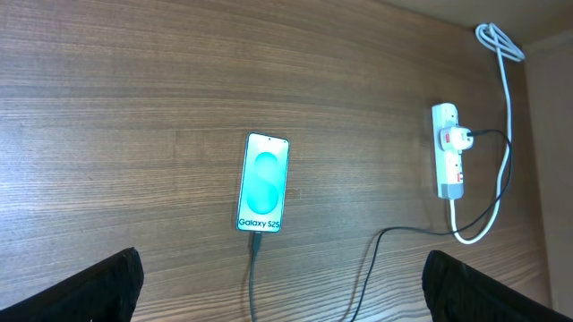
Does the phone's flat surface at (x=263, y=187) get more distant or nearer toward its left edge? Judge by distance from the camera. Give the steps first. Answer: Normal (right, down, forward): x=0.42, y=-0.10, z=-0.90
Result: Nearer
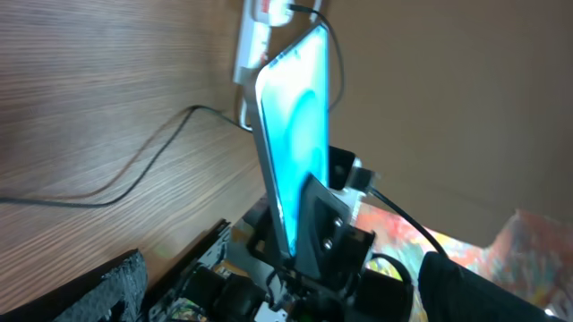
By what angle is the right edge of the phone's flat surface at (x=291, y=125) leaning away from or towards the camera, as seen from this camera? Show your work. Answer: Normal (right, down, forward): x=0.84, y=0.29, z=-0.46
Result: 60° away from the camera
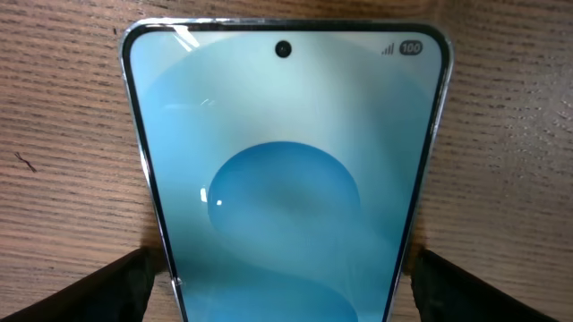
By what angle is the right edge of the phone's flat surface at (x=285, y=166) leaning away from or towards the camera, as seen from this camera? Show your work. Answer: Normal (right, down, forward): x=0.02, y=0.41, z=-0.91
Result: 1° away from the camera
